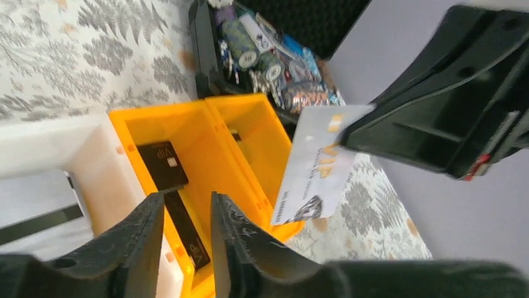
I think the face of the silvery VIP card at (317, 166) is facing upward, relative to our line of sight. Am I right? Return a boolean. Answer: false
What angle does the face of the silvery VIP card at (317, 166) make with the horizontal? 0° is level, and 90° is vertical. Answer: 57 deg
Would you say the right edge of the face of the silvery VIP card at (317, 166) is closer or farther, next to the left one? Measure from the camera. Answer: farther
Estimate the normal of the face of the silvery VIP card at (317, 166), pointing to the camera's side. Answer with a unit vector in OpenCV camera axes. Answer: [0.49, 0.46, -0.74]
